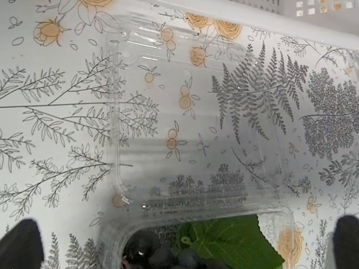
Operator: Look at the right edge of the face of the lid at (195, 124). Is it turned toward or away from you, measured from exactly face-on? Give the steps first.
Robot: Normal (right, down, forward): [0.56, 0.06, -0.83]
Result: away from me
